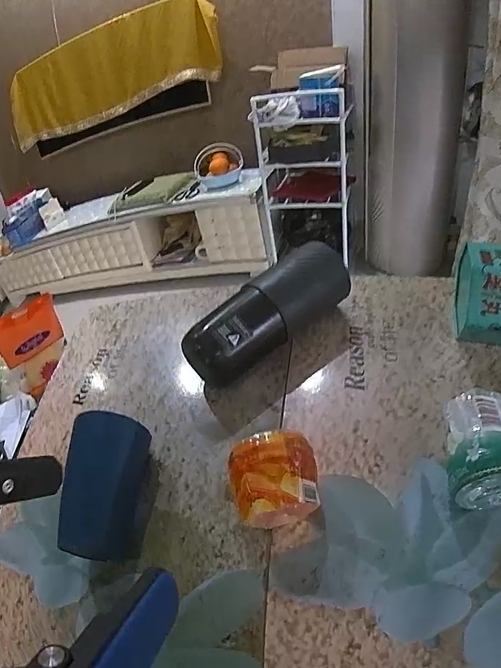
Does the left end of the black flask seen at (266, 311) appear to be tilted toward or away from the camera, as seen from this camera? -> toward
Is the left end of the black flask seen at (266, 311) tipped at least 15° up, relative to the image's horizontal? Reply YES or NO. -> NO
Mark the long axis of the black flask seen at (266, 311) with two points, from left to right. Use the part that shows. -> (195, 370) and (341, 256)
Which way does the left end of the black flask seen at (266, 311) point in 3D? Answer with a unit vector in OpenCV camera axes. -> (-0.73, 0.60, -0.33)
